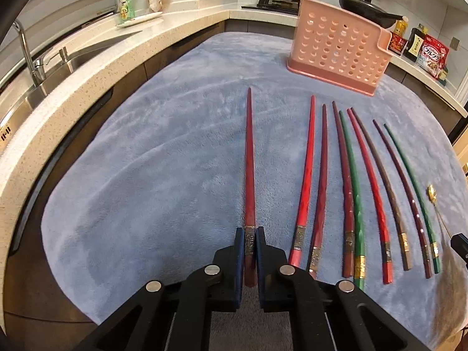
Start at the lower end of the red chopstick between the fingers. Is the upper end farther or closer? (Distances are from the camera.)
Farther
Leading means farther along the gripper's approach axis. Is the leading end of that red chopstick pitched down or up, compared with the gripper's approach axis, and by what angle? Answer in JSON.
{"direction": "up", "degrees": 40}
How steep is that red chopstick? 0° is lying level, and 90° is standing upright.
3 degrees
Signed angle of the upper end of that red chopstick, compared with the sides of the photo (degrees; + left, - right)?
0
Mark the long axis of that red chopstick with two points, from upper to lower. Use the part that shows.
x=248, y=87 and x=250, y=287
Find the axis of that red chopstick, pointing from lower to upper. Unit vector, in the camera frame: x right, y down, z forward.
x=0.04, y=-0.80, z=0.60
